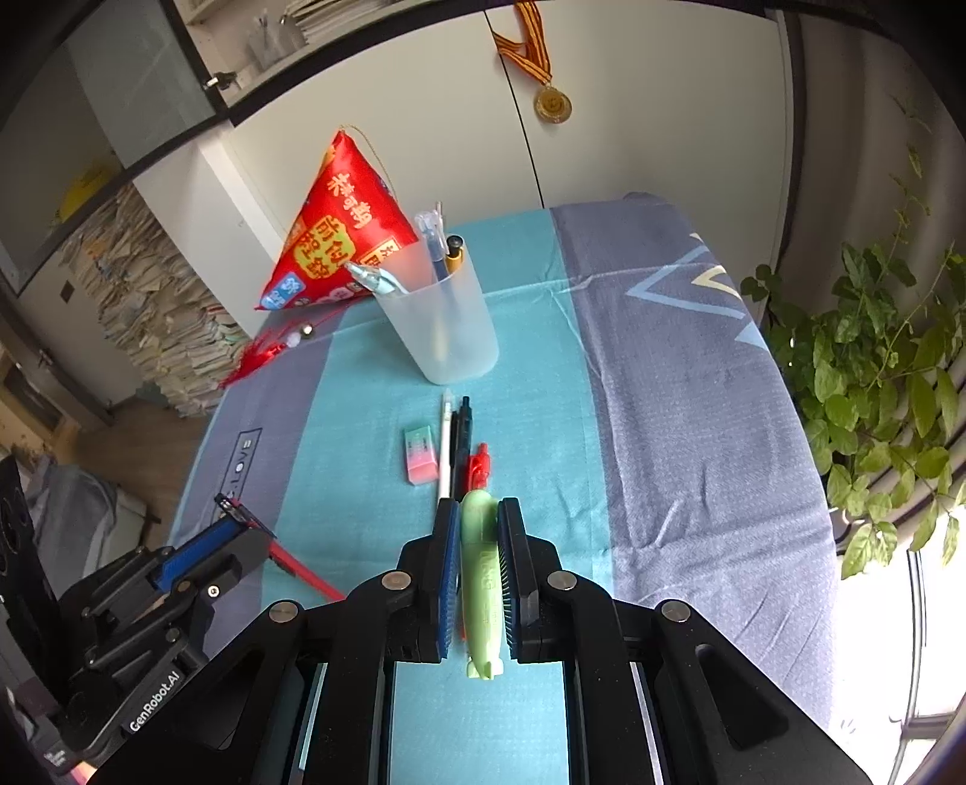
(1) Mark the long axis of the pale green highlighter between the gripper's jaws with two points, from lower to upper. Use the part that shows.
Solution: (485, 679) and (477, 489)
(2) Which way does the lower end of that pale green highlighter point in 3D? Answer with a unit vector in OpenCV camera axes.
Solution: (0.04, 0.91, -0.42)
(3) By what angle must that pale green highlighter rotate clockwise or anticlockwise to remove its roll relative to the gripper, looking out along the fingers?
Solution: Turn it 3° clockwise.
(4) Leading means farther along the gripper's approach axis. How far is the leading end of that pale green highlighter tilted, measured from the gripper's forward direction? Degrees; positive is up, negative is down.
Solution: 53
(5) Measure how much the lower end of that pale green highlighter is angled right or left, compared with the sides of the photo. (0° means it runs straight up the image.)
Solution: 2° right.
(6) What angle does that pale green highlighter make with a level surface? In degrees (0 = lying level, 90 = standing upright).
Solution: 13°.
